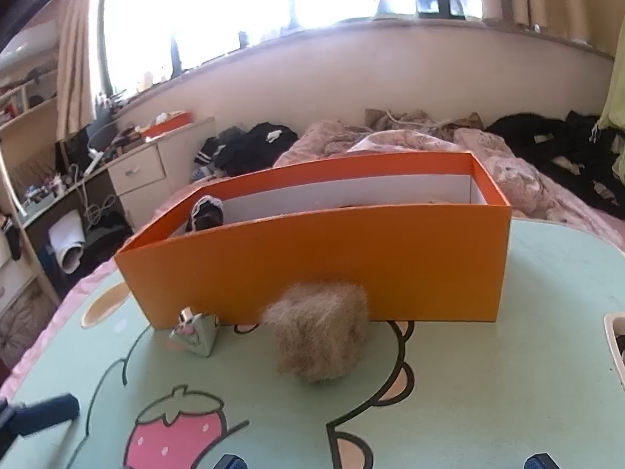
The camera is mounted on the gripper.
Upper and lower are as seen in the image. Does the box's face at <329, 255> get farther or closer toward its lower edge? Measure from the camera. Farther
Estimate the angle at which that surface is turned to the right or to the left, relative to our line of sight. 15° left
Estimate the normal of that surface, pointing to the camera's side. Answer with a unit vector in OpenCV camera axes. (-0.26, 0.44, -0.86)
